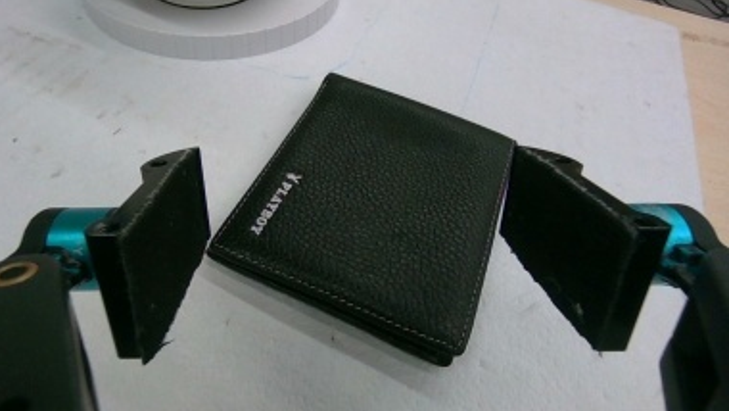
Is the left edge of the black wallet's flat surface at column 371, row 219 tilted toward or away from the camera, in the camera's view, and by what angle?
11° toward the camera
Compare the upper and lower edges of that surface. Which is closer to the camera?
The lower edge
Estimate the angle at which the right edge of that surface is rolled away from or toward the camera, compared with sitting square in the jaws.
3° away from the camera
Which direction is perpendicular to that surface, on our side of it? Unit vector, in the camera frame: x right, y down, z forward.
x=0.14, y=-0.58, z=-0.80
